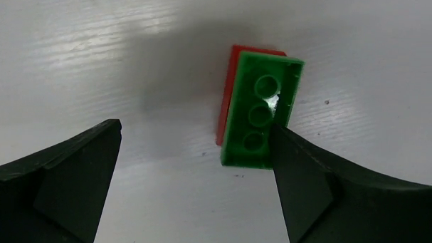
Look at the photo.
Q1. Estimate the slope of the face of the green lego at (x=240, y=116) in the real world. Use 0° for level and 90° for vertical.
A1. 1°

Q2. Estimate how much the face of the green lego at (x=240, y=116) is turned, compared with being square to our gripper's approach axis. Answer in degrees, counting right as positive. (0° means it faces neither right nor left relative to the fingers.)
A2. 5

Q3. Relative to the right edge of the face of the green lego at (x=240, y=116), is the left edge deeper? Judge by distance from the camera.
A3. no

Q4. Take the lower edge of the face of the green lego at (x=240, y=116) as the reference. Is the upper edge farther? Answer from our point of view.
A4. no

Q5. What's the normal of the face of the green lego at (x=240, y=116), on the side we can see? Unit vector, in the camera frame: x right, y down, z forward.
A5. x=0.10, y=0.39, z=-0.92

